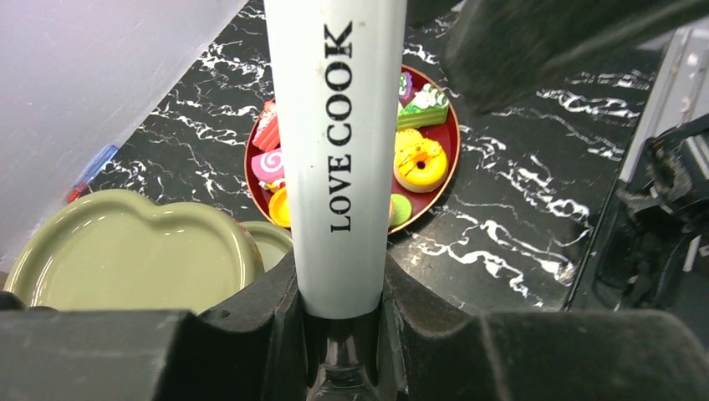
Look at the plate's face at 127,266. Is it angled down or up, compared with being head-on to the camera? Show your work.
Normal (right, down, forward): (-0.21, -0.38, -0.90)
Result: up
